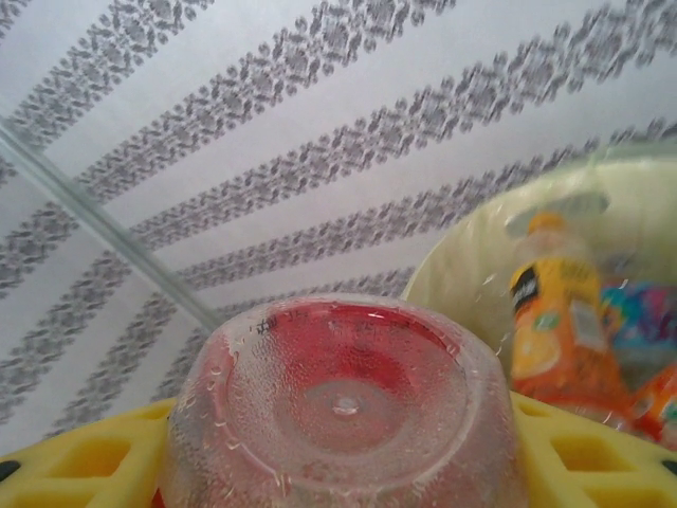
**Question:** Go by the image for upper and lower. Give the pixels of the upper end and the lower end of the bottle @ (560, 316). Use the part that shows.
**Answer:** (545, 212) and (575, 429)

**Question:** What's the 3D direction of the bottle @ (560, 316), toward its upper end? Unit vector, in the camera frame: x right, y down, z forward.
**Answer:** [0.28, -0.62, 0.73]

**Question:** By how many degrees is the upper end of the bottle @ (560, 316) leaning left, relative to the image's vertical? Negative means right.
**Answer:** 8

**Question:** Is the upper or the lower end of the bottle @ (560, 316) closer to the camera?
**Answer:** lower

